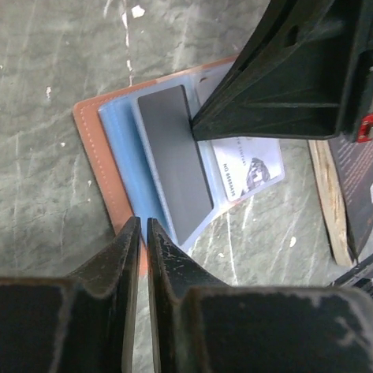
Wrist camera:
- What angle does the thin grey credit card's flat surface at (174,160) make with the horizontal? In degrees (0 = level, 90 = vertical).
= 10°
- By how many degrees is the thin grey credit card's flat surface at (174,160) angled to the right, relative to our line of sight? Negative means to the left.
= 49
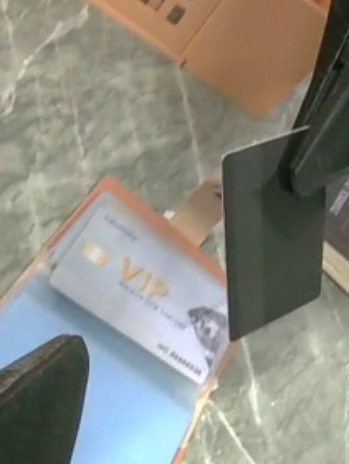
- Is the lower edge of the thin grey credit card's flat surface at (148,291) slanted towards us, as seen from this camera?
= yes
